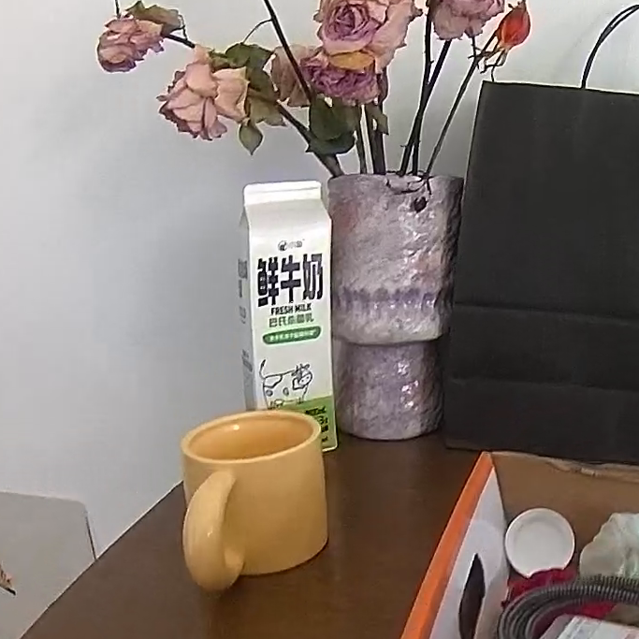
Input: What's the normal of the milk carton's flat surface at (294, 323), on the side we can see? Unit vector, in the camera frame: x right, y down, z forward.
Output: x=0.25, y=0.13, z=-0.96
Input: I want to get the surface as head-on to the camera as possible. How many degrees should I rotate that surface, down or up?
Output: Turn it 8 degrees up
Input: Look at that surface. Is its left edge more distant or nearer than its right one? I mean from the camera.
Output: Nearer
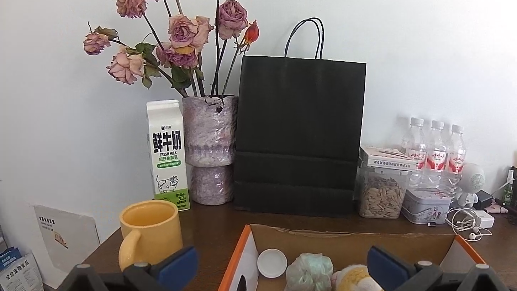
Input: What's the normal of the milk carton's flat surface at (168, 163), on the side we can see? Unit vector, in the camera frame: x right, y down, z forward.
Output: x=0.48, y=0.17, z=-0.86
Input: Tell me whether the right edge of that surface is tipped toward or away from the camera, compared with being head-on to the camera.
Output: Away from the camera
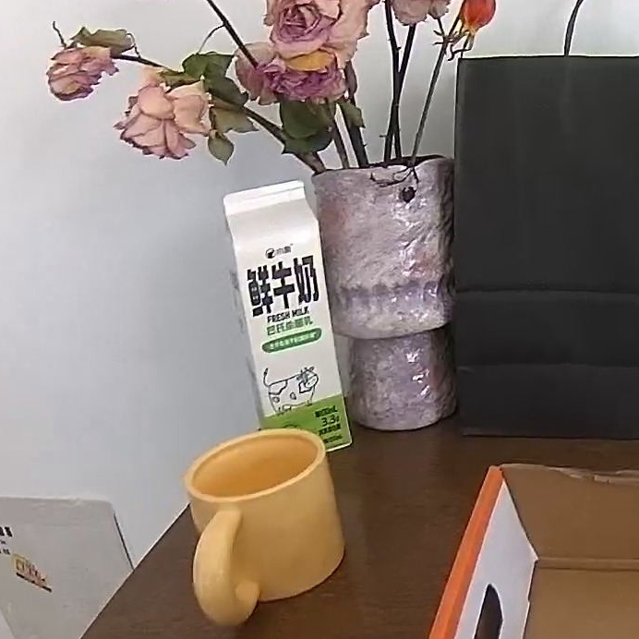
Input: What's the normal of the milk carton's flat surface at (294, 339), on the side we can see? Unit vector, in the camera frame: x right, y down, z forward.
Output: x=0.24, y=0.18, z=-0.95
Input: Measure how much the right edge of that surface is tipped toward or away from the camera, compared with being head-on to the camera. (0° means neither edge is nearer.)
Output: 12 degrees away from the camera
